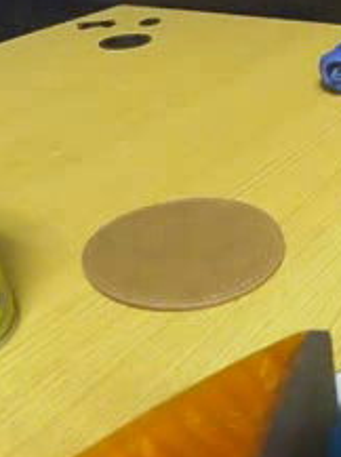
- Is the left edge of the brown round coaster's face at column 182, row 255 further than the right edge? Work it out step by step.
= Normal (right, down, forward): x=-0.15, y=-0.84, z=-0.52
Result: Yes
